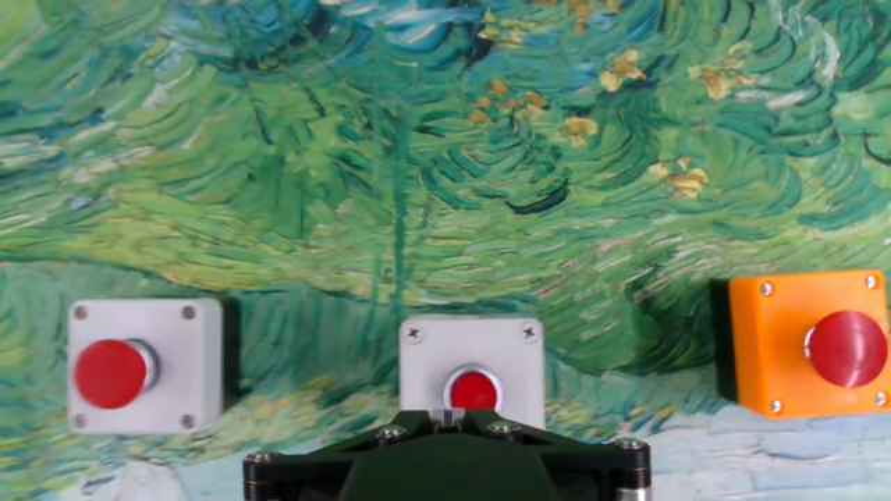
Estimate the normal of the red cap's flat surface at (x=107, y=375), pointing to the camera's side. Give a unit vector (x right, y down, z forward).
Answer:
(0.10, -0.08, -0.99)
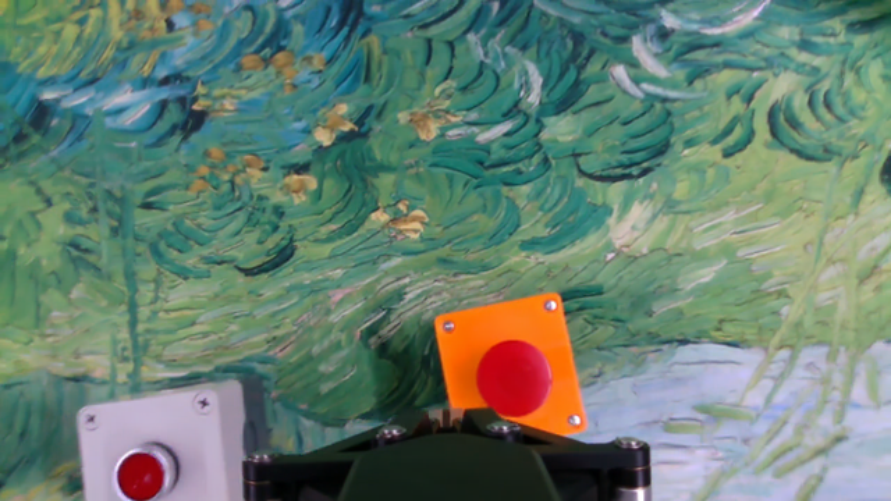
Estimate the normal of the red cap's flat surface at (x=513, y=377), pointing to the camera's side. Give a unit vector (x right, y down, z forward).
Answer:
(-0.07, -0.12, -0.99)
